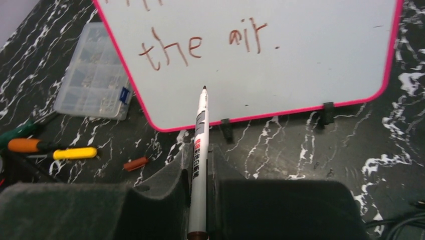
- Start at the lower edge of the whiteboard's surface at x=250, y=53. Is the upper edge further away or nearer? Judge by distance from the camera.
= Nearer
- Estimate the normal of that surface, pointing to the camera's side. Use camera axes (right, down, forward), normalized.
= (-0.07, 0.58, -0.81)
